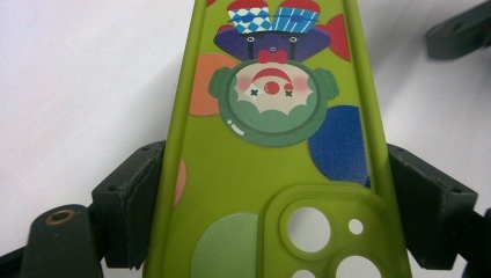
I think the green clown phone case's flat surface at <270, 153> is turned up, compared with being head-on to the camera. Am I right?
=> Yes
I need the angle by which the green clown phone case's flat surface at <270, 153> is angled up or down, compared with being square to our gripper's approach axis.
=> Up by 41 deg
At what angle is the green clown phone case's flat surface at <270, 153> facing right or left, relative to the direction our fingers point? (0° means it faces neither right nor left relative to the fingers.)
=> Left by 3 deg
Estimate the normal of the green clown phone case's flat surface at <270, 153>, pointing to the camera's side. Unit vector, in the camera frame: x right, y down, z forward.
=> (-0.04, -0.40, -0.92)
